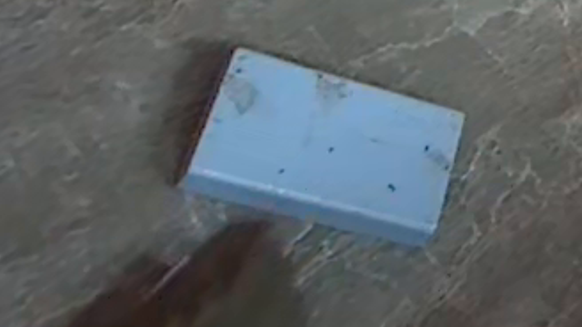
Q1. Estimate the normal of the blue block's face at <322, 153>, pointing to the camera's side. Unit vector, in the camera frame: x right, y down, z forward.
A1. [0.24, -0.21, -0.95]

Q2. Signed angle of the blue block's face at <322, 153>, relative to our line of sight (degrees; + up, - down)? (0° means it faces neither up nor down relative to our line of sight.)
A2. 13

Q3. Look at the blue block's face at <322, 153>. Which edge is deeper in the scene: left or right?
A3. right

